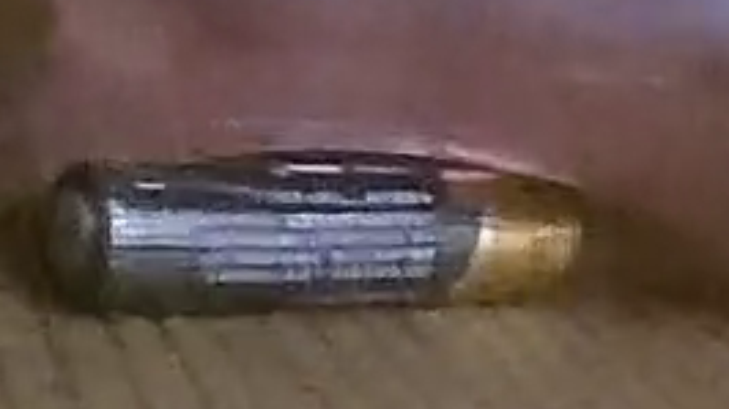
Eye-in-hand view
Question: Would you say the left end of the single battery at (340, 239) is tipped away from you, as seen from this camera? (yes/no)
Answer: no

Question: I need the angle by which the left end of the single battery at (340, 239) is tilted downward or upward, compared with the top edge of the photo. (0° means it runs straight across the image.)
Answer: 0°

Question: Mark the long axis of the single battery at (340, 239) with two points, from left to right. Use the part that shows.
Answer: (36, 234) and (643, 235)

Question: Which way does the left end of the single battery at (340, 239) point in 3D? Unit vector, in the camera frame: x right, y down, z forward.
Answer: x=-0.87, y=-0.02, z=-0.50

